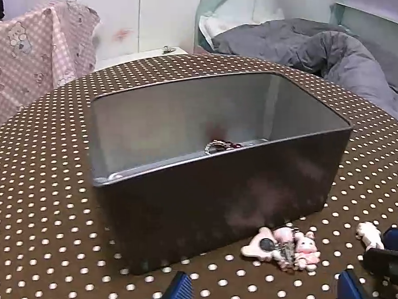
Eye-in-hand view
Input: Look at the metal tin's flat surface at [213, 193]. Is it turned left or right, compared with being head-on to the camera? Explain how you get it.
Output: Normal (right, down, forward): [0.34, 0.52, -0.78]
Result: Right.
